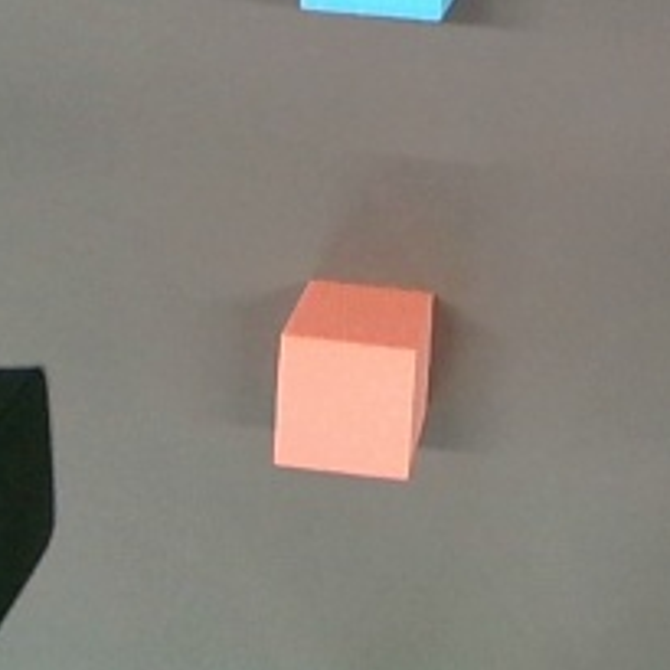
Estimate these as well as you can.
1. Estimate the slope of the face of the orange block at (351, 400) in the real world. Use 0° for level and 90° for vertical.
3°
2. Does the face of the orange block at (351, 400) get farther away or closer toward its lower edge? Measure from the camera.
Farther away
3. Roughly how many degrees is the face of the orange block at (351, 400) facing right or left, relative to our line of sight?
Left by 12°
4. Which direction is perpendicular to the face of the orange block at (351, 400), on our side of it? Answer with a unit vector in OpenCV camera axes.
x=-0.20, y=0.41, z=-0.89
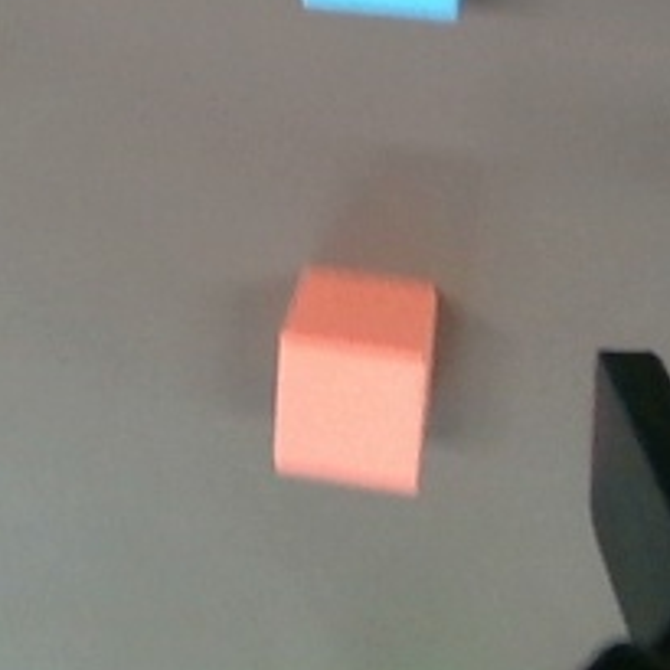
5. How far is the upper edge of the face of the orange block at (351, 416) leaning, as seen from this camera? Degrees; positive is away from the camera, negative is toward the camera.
-33
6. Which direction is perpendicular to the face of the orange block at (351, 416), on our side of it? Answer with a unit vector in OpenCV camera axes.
x=-0.16, y=0.49, z=-0.86
